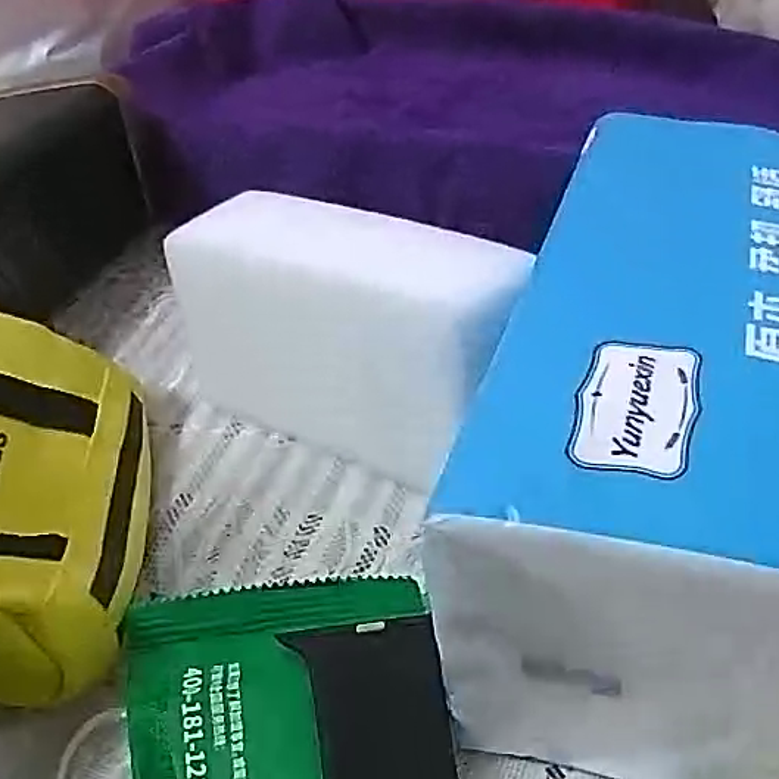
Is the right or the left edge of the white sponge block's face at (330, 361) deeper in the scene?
the left edge

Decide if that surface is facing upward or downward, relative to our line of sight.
downward

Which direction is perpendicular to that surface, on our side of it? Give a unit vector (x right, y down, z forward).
x=-0.61, y=0.49, z=-0.62

